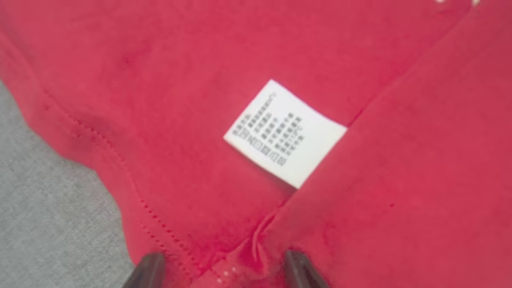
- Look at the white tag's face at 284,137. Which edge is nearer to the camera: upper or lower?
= Lower.
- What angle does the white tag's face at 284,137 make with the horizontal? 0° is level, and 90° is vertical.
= 2 deg.
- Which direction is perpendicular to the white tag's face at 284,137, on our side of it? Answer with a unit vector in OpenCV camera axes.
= [-0.05, -0.35, -0.94]
